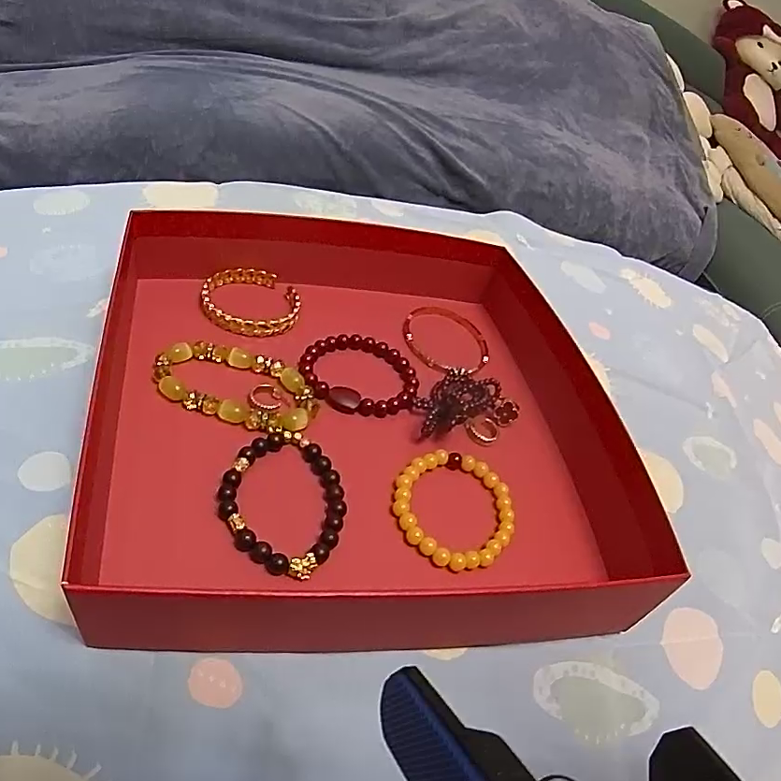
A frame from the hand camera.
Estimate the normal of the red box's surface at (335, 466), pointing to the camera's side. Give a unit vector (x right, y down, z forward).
[0.27, -0.72, -0.64]
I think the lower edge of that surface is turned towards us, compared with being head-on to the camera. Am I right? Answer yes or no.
Yes.
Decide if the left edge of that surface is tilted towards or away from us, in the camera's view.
Towards.
